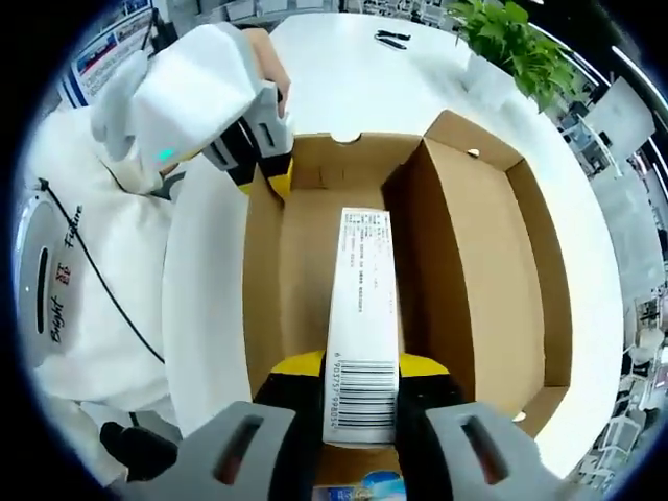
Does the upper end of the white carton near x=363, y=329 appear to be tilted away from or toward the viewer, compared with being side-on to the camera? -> Away from the viewer
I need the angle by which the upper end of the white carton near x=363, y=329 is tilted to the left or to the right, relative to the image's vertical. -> To the right by 1 degree
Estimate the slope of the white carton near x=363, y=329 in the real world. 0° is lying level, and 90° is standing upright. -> 13 degrees
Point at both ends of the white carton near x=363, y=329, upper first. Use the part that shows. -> x=364, y=208 and x=360, y=447
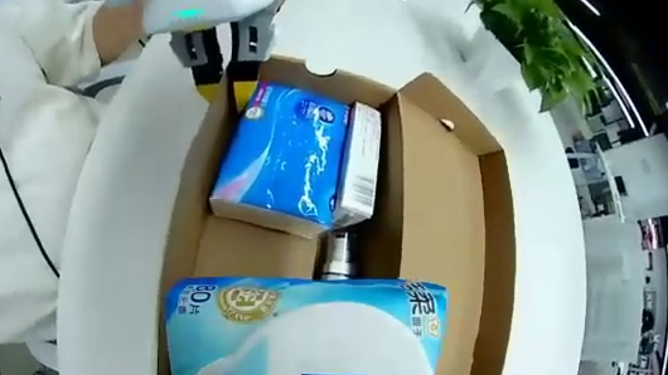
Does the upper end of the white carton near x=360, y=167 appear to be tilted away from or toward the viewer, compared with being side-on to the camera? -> Away from the viewer
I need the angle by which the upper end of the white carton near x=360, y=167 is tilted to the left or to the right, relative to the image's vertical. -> To the right by 7 degrees
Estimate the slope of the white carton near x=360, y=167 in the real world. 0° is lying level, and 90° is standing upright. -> 1 degree
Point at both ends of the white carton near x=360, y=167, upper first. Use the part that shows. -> x=367, y=104 and x=351, y=231
